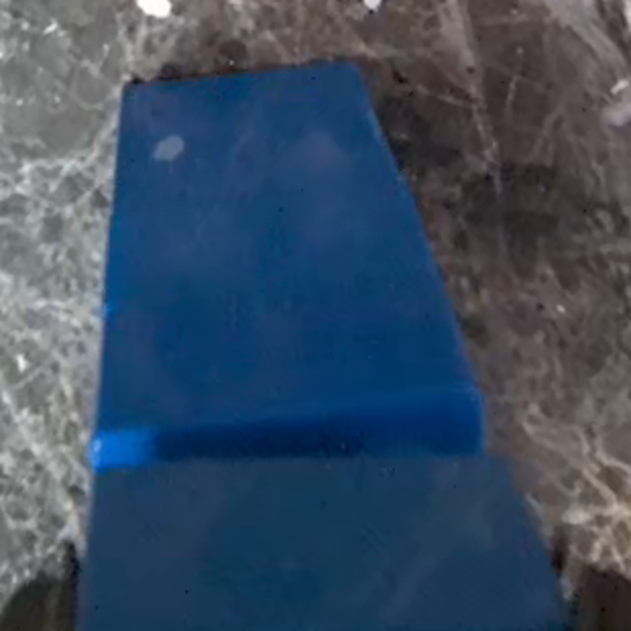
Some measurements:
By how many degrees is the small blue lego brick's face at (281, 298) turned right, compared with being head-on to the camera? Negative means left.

-4

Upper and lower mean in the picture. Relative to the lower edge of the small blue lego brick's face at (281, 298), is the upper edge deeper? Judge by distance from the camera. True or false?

True.

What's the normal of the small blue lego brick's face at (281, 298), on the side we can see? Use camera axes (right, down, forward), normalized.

[-0.03, -0.86, -0.50]

